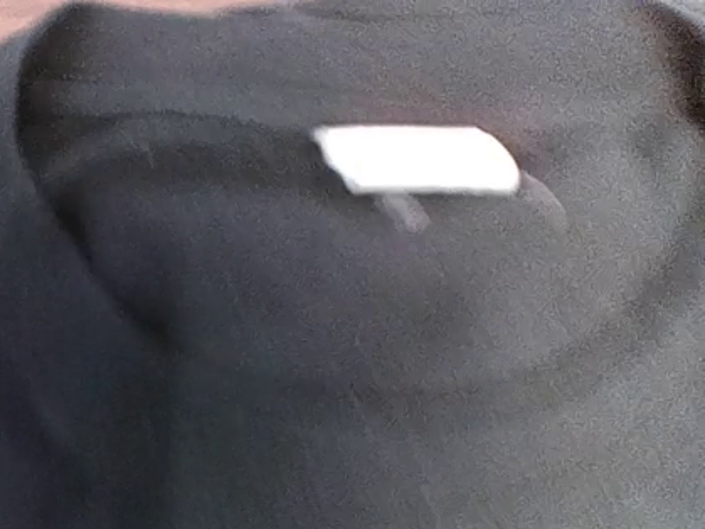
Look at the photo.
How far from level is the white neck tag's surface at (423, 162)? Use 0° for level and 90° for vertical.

1°

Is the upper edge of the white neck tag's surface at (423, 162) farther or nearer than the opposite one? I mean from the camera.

farther

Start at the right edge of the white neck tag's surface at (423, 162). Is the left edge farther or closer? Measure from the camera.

closer

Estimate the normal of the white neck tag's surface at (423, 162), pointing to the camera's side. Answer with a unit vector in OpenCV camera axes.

[0.13, -0.18, -0.98]

